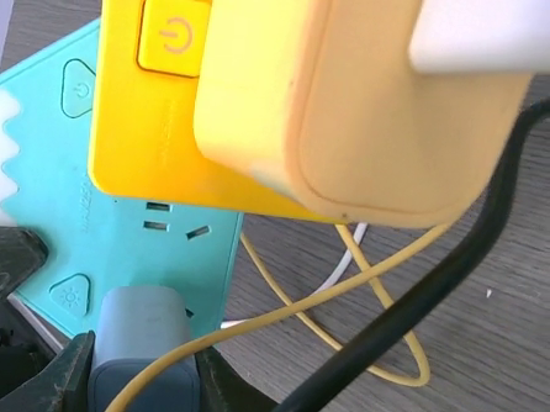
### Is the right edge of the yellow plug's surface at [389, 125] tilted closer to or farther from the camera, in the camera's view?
farther from the camera

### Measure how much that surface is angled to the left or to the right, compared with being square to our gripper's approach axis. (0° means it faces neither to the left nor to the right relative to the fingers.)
9° to the right

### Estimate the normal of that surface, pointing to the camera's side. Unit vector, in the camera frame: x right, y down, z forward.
x=0.35, y=0.21, z=-0.91

